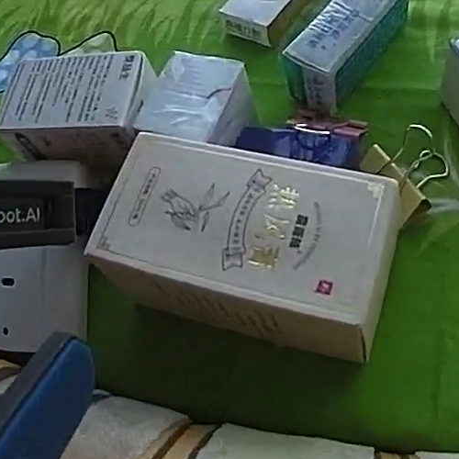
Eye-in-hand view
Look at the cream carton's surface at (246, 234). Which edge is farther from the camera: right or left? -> left
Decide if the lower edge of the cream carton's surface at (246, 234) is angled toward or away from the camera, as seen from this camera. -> toward
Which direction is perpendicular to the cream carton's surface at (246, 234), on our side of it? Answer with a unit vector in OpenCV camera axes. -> [-0.22, -0.40, -0.89]
